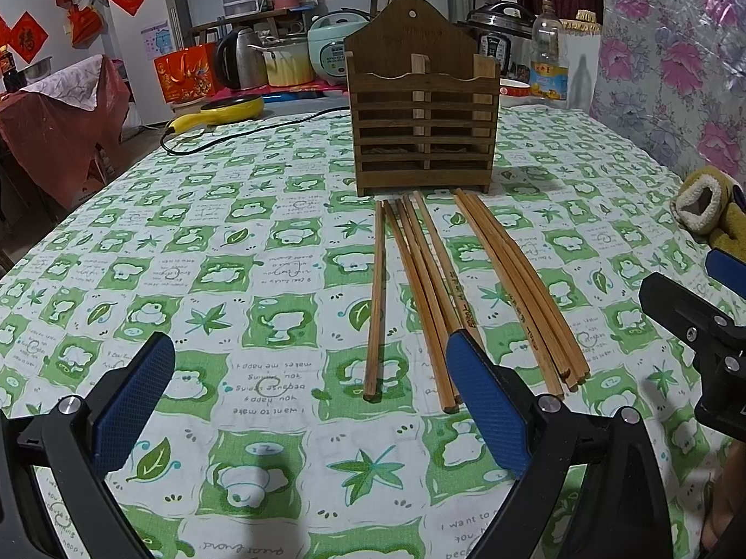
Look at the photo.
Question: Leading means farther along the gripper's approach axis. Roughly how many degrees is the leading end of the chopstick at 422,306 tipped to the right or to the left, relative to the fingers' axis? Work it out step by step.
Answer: Ends: upper 386,200; lower 451,412
Axis, lower to upper (right, down, forward): [-0.12, -0.65, 0.75]
Fingers: [-0.18, -0.37, 0.91]
Result: 2 degrees right.

